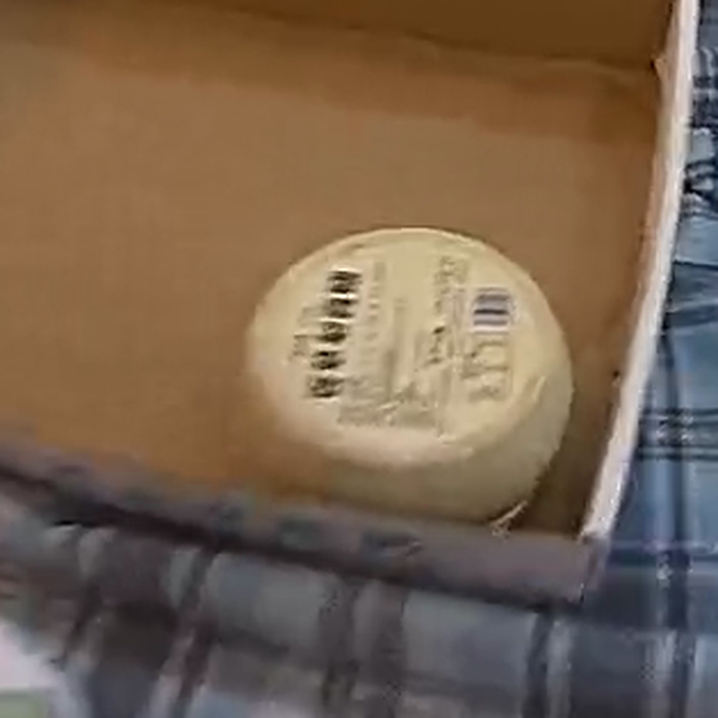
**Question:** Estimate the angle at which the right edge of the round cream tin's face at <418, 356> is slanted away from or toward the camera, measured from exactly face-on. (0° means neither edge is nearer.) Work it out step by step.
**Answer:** Normal (right, down, forward): x=-0.07, y=-0.56, z=-0.82
Result: 3° toward the camera.

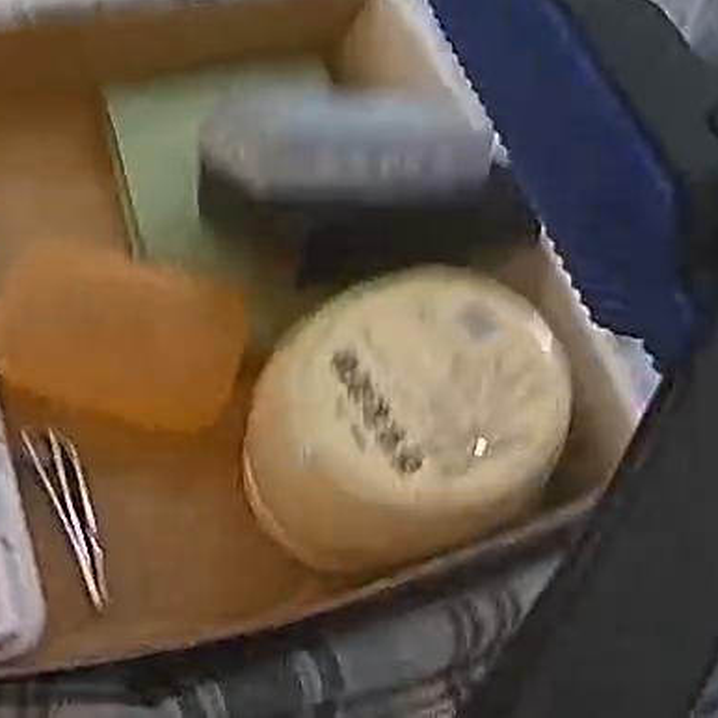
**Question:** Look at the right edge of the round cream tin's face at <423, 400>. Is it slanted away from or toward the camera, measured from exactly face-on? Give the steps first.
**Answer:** Normal (right, down, forward): x=0.23, y=-0.47, z=-0.85
Result: Away from the camera.

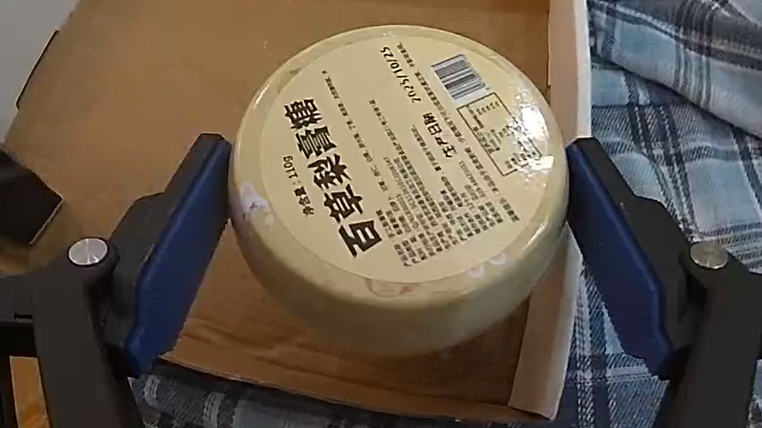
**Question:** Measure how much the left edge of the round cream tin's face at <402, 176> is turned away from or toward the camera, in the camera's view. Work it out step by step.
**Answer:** Normal (right, down, forward): x=0.01, y=-0.36, z=-0.93
Result: 3° toward the camera.

